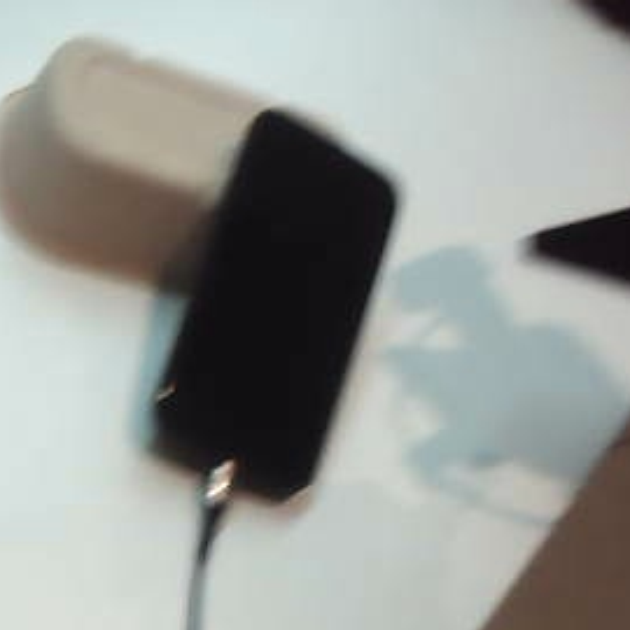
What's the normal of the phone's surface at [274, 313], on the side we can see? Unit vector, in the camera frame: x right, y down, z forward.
[0.51, -0.26, -0.82]
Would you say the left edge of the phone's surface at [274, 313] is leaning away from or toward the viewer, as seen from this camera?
Toward.
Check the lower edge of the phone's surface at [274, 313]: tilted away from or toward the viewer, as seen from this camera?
Toward.
